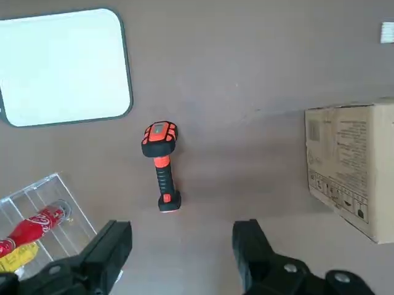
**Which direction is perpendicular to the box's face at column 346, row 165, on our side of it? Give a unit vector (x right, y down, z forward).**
x=-0.99, y=0.11, z=0.04

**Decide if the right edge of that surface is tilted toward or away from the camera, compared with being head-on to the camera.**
toward

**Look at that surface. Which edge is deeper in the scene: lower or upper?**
lower

